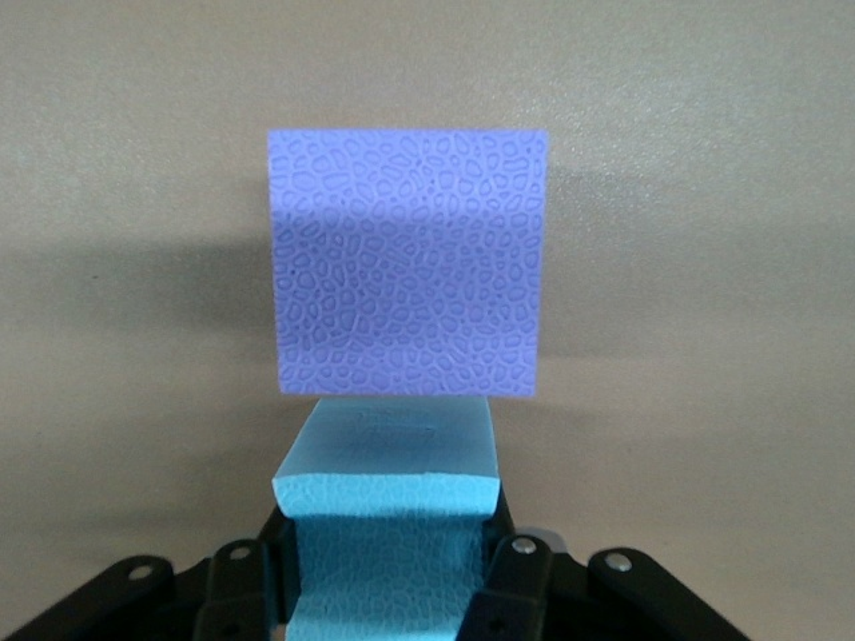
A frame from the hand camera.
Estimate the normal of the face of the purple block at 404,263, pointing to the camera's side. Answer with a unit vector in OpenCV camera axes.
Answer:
(-0.06, 0.23, -0.97)
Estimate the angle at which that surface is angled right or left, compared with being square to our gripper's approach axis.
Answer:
3 degrees left
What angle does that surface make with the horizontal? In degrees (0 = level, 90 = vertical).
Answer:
3 degrees
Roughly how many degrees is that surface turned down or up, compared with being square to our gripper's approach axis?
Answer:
7 degrees down
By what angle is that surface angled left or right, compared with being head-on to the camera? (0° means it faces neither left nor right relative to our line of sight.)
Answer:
6 degrees left
